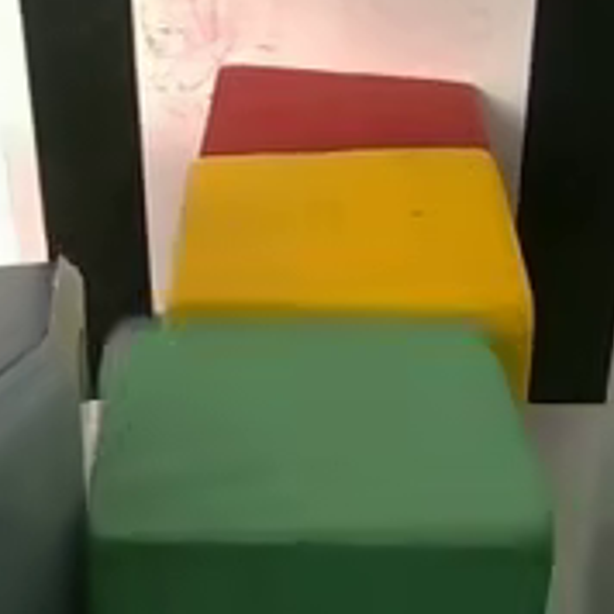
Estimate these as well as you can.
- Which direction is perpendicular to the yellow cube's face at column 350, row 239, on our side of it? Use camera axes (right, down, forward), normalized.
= (0.03, -0.85, -0.53)
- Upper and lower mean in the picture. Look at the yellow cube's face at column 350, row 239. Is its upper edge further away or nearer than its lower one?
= Further away.
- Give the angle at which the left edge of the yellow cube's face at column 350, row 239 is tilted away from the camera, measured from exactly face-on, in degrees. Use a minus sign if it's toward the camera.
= -5
